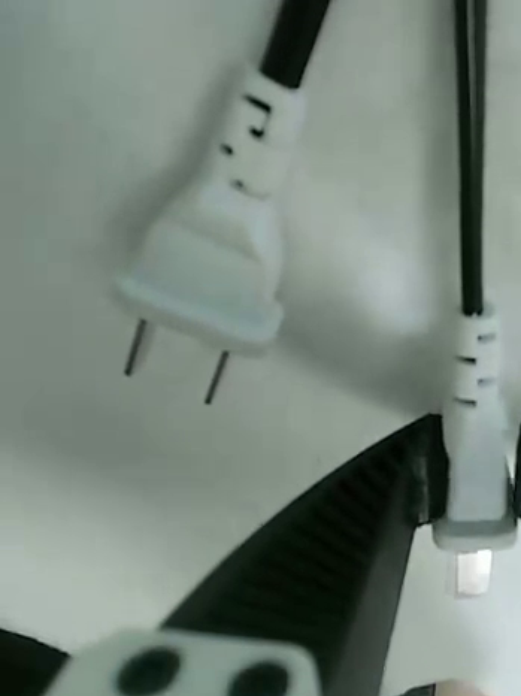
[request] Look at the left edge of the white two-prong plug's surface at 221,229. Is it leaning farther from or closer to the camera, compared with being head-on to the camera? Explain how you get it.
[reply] Normal (right, down, forward): (-0.25, 0.52, -0.81)
Result: Farther from the camera.
